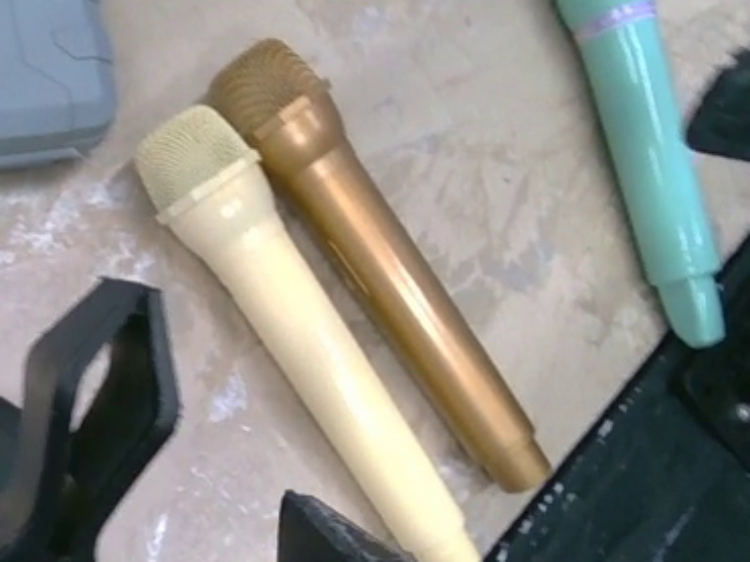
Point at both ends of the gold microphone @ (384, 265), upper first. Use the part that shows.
(242, 53) and (531, 488)
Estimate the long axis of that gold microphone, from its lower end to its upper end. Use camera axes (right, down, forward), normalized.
x=-0.53, y=-0.81, z=-0.26
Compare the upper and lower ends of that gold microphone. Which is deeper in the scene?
Lower
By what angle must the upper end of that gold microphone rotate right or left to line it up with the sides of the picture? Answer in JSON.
{"turn": "right", "degrees": 34}
